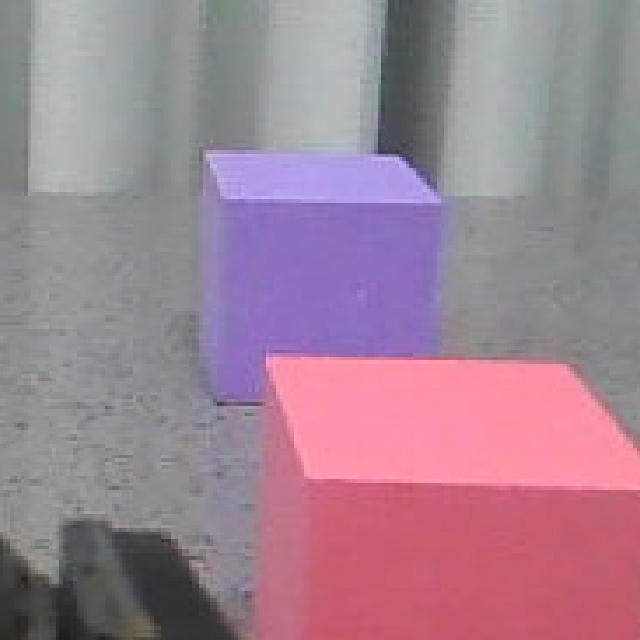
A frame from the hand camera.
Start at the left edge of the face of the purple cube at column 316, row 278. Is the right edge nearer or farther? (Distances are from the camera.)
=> Farther
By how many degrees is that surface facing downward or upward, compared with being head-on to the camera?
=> Downward by 19°
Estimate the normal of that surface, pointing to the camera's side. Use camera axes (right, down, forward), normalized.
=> x=0.18, y=0.35, z=-0.92
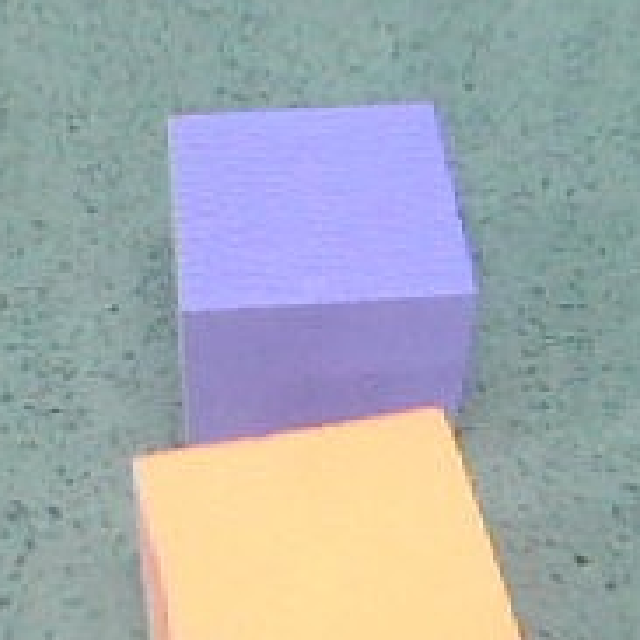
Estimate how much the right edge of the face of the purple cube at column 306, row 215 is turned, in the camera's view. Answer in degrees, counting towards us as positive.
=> -3
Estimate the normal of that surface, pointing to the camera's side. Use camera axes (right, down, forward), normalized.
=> x=0.04, y=-0.67, z=-0.74
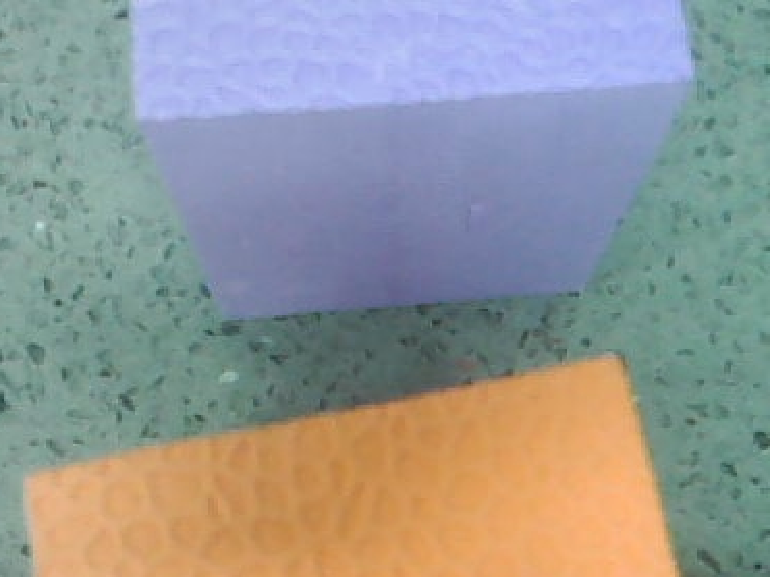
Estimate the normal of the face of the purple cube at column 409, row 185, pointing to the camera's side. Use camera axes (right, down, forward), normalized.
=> x=0.08, y=0.93, z=-0.36
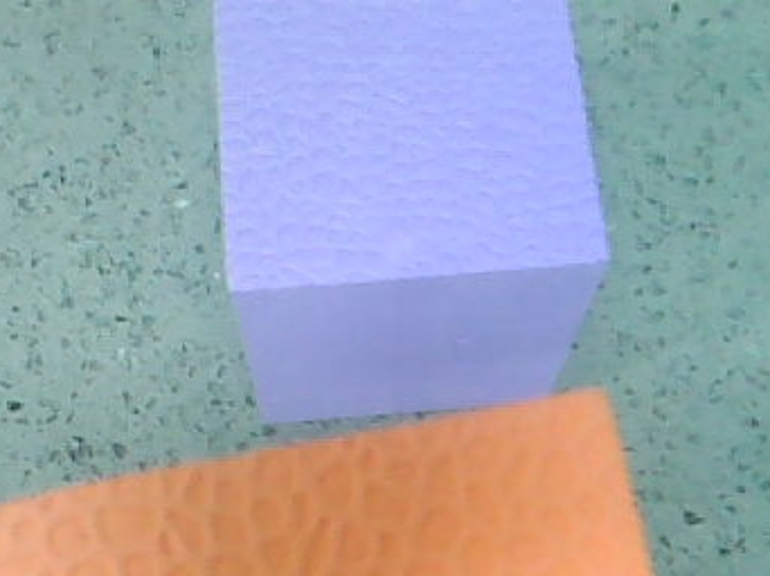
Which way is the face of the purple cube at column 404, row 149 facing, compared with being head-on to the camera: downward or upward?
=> Upward
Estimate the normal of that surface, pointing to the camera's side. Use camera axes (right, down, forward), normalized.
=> x=0.01, y=-0.46, z=-0.89
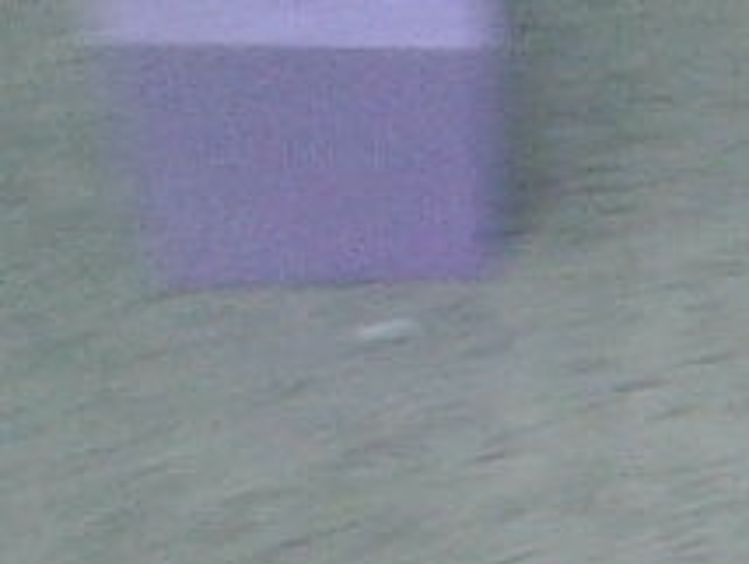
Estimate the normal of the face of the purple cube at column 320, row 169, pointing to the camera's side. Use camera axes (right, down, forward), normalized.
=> x=0.08, y=0.78, z=-0.62
